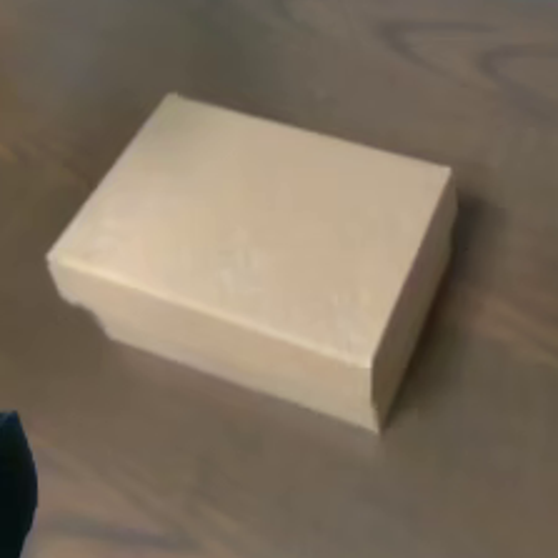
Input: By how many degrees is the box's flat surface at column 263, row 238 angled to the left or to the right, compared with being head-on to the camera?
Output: Left by 12 degrees.
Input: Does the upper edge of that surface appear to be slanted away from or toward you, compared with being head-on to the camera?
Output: Away.
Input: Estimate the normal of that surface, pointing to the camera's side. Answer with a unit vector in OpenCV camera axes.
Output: (-0.15, -0.52, -0.84)
